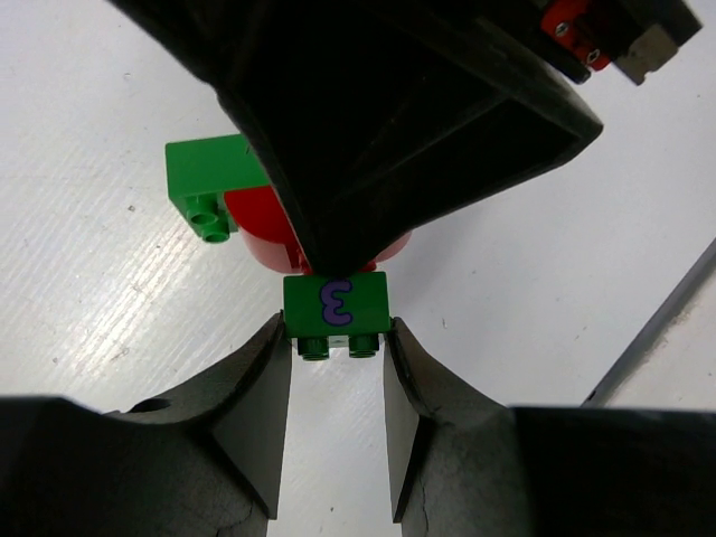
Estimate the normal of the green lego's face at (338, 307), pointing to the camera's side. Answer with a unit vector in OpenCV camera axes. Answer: x=0.02, y=-0.18, z=-0.98
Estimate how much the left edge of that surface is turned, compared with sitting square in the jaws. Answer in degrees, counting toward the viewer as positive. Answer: 1
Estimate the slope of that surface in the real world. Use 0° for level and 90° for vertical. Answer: 19 degrees
